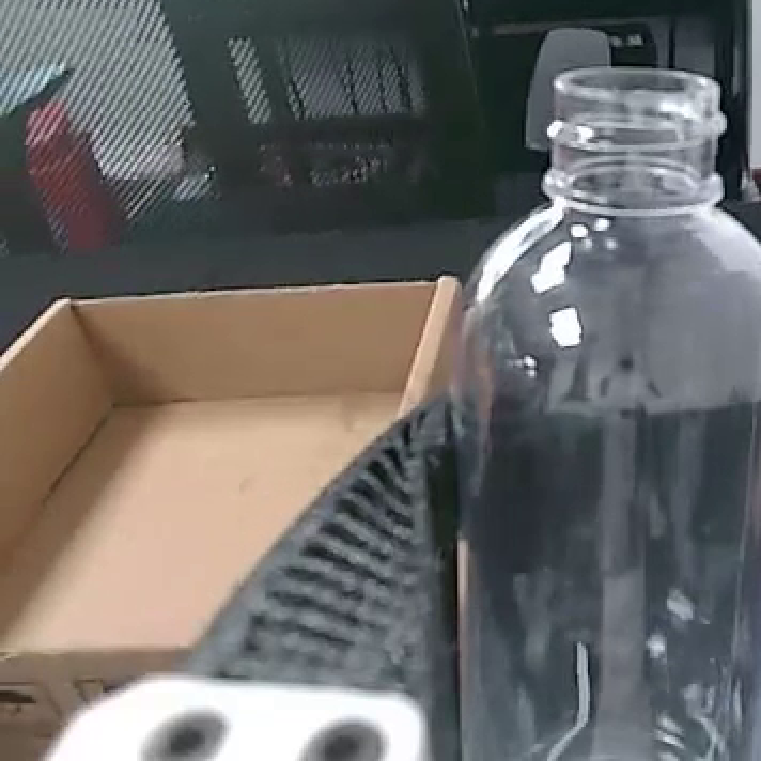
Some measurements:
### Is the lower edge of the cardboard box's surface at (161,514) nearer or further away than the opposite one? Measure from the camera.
nearer

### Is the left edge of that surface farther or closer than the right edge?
farther

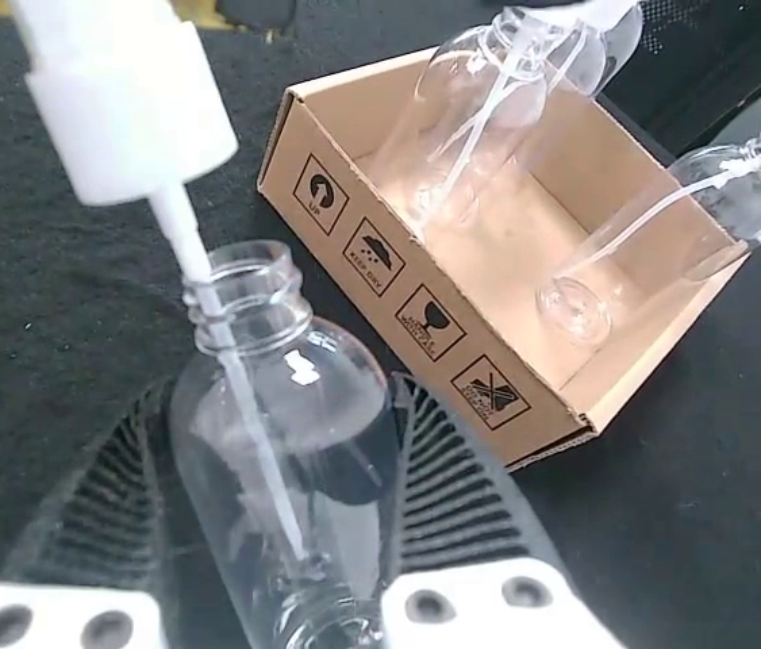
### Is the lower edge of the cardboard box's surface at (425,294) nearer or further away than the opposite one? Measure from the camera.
further away

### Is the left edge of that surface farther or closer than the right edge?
farther

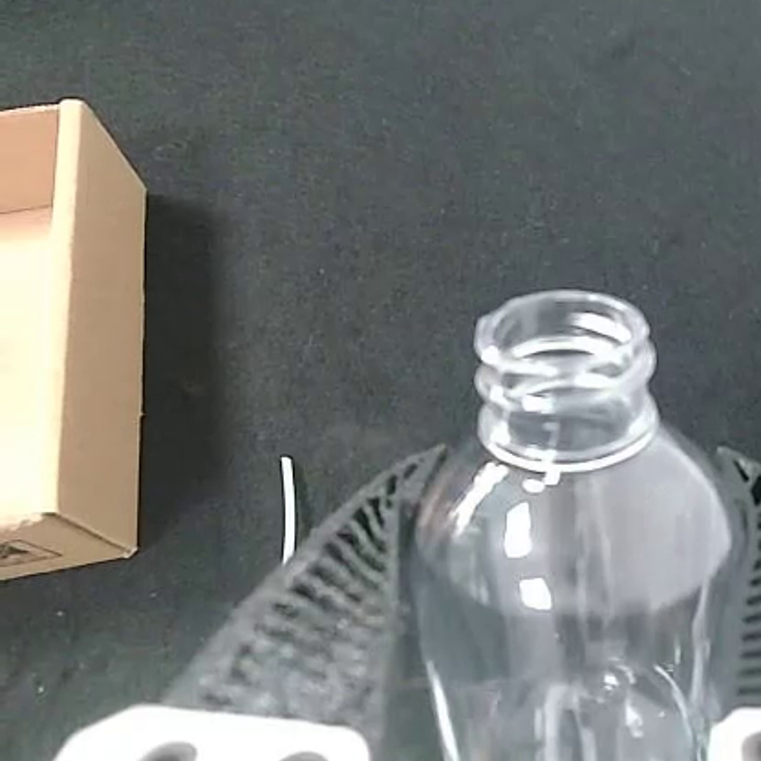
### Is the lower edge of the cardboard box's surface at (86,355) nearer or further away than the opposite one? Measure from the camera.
nearer

